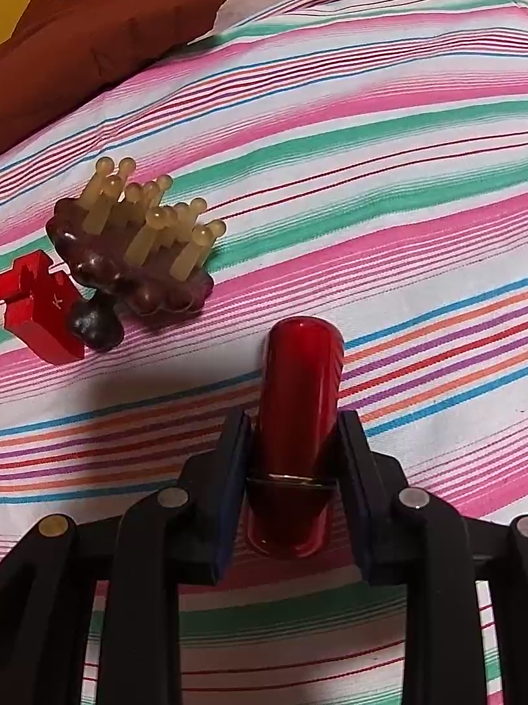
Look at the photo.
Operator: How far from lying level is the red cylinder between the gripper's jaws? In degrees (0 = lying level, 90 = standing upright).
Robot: 1°
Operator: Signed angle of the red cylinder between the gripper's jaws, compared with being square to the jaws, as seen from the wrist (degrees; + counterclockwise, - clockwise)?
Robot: -7
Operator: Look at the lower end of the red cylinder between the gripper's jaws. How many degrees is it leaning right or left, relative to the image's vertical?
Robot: 6° left
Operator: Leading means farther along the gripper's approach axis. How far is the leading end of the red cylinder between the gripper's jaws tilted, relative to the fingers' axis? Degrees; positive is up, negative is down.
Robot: 55
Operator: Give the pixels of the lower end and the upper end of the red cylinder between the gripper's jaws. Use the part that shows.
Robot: (281, 557) and (306, 317)
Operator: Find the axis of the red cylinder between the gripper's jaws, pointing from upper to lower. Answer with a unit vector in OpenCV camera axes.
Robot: [-0.12, 0.96, -0.25]
